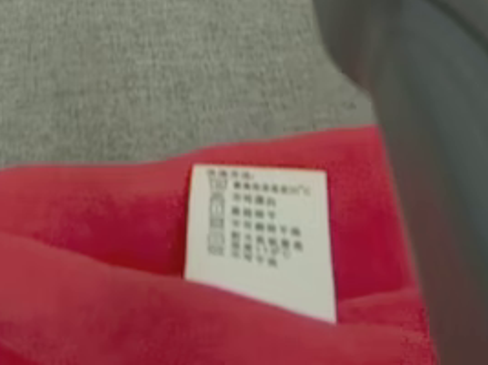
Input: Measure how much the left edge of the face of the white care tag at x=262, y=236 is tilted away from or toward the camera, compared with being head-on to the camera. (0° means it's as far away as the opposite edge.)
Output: toward by 6°
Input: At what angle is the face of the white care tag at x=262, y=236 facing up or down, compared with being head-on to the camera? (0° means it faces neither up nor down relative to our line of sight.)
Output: up by 15°
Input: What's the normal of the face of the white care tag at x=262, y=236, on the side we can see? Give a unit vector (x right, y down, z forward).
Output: (0.08, -0.30, -0.95)
